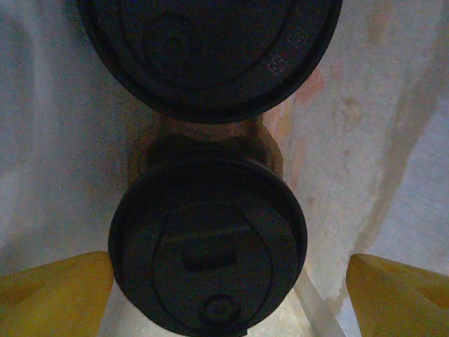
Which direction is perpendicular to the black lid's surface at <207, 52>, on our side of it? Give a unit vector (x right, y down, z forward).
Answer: x=0.08, y=0.44, z=-0.90
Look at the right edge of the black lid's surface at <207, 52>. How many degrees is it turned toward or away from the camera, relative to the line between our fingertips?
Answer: Away by 6 deg
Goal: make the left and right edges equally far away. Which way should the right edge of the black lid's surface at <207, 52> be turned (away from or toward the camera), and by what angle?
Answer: Turn it toward the camera by 1 deg
